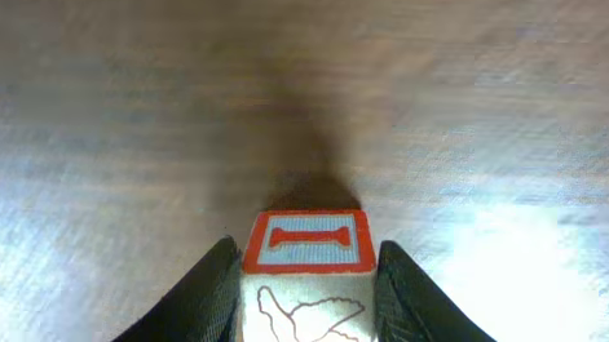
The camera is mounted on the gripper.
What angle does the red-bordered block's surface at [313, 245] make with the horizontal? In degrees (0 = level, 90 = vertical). 89 degrees
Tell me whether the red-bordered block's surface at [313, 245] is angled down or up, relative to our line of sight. up
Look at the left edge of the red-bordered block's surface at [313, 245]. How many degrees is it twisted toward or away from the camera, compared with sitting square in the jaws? 1 degree away from the camera
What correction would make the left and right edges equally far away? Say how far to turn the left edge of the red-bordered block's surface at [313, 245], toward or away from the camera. 0 degrees
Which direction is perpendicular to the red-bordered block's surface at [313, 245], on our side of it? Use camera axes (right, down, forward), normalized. (-0.01, -0.92, -0.38)
